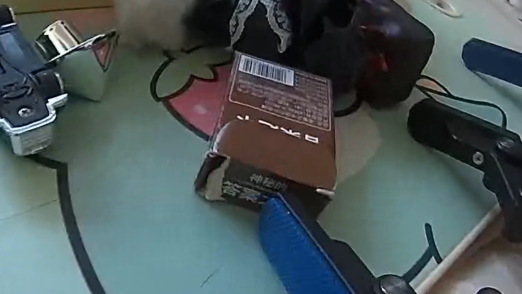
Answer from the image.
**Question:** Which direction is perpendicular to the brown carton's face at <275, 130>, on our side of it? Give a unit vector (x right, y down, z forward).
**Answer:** x=0.32, y=-0.66, z=-0.68

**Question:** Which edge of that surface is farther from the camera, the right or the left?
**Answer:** right

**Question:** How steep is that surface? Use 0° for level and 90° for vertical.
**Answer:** 2°

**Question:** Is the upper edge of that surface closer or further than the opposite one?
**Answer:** further

